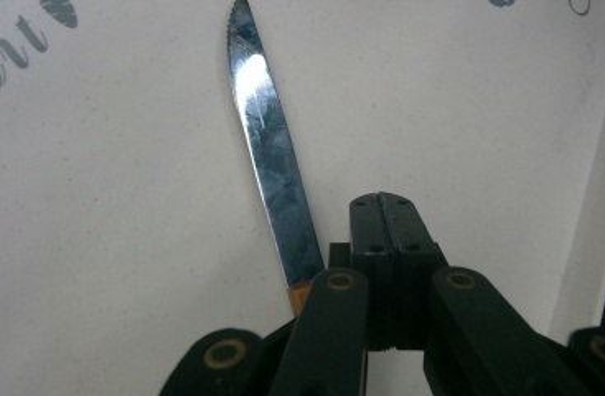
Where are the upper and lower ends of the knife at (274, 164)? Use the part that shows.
(230, 1) and (315, 308)
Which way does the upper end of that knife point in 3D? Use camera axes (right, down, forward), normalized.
x=-0.27, y=-0.94, z=0.20
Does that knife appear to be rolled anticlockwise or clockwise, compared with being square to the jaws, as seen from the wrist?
Anticlockwise.
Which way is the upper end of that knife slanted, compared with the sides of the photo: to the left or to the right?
Left.
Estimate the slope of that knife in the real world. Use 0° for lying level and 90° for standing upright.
1 degree.
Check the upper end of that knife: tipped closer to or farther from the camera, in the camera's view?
Farther.
